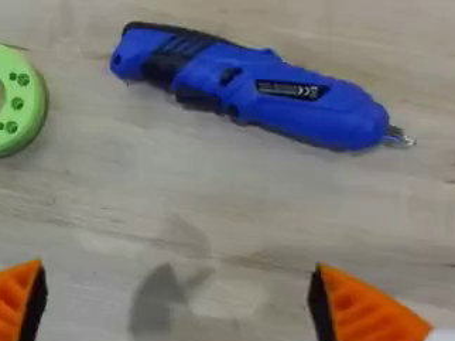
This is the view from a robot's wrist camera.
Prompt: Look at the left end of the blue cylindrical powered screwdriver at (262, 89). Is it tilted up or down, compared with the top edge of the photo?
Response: Up.

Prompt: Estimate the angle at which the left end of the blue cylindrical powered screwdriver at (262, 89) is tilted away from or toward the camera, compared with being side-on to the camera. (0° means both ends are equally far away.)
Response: Away by 5°.

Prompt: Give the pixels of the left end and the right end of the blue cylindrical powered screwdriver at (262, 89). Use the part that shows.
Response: (116, 38) and (413, 142)

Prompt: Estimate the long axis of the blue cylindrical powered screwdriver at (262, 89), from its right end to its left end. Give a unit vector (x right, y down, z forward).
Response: [-0.93, -0.36, 0.09]

